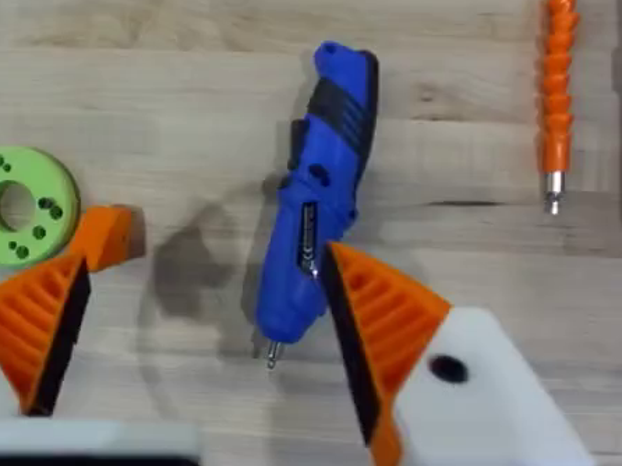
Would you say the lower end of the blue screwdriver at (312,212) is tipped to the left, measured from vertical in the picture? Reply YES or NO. YES
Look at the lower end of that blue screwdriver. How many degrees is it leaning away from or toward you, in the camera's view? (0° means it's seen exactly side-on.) Toward by 7 degrees.
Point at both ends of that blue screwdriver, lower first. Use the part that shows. (267,367) and (360,47)
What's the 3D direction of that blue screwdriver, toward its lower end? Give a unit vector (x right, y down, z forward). x=-0.27, y=0.96, z=-0.08
